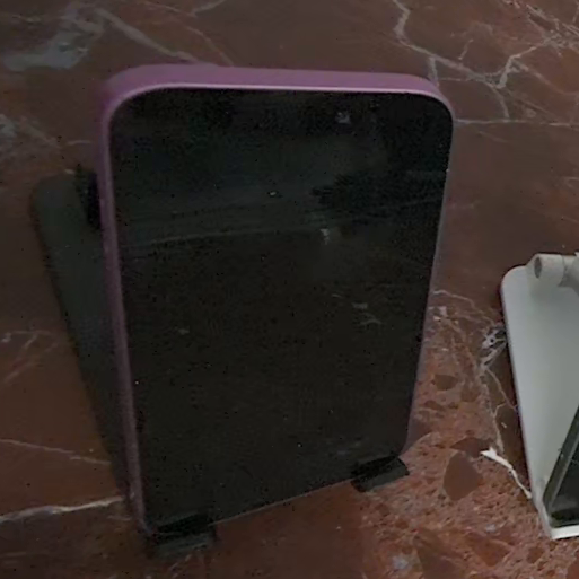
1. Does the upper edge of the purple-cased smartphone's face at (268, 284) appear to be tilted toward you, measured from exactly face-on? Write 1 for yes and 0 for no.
1
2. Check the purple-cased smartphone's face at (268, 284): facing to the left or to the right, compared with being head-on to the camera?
to the right
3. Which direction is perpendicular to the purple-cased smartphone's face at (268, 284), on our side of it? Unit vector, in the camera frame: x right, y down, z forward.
[0.28, 0.63, -0.72]
